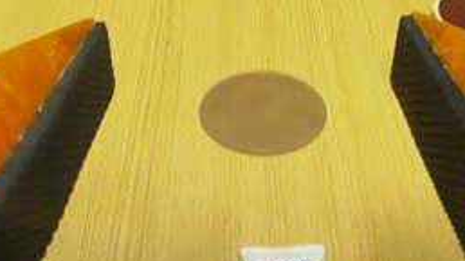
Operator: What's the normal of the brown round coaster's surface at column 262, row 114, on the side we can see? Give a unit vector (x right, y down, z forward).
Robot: [0.03, -0.55, -0.83]
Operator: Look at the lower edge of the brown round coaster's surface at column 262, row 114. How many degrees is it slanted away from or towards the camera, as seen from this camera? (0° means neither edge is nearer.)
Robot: 36 degrees towards
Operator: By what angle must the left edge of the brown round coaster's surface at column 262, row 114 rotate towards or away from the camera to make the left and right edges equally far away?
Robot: turn it 4 degrees away from the camera
